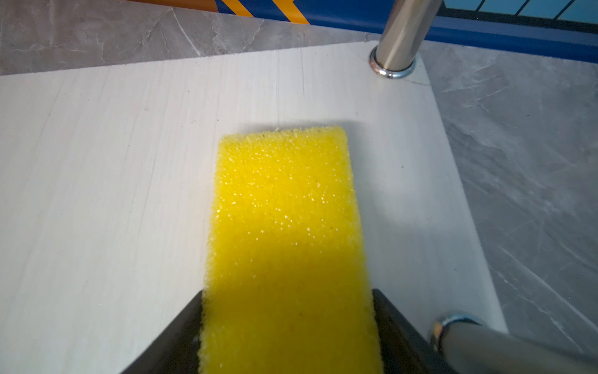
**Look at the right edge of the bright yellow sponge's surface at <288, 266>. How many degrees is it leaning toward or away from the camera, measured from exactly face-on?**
4 deg toward

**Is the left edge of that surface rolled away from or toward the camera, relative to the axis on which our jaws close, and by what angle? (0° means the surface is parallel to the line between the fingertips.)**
4 deg away

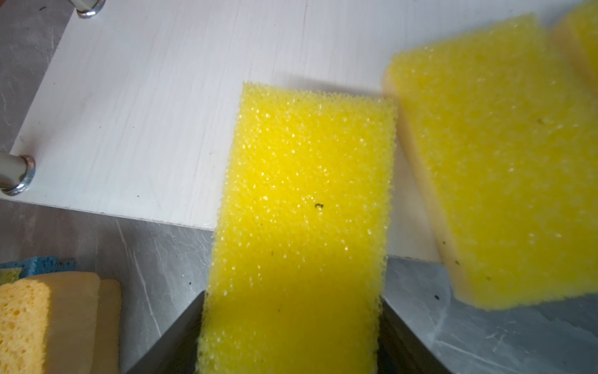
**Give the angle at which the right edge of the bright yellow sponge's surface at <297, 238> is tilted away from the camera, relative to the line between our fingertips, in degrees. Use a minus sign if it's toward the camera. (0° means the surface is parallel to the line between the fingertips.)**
-4

